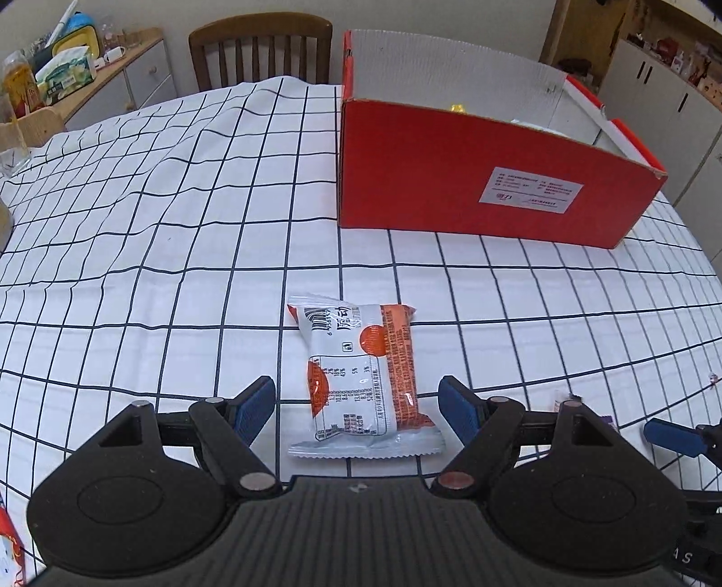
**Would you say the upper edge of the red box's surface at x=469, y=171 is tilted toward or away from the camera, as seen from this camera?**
Toward

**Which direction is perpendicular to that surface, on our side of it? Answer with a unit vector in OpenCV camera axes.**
x=0.01, y=0.87, z=-0.49

